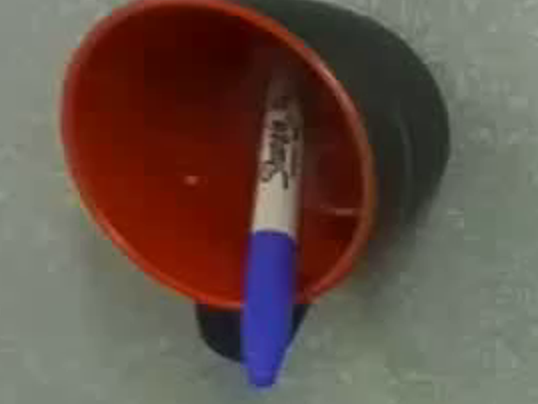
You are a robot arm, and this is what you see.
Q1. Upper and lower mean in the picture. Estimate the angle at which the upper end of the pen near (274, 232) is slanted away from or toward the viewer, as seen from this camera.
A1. away from the viewer by 37°

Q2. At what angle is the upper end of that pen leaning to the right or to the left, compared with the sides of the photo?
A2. to the right by 5°

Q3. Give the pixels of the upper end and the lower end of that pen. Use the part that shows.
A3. (288, 70) and (260, 388)

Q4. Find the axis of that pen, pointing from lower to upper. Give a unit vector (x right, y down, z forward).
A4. x=0.11, y=-0.78, z=0.62

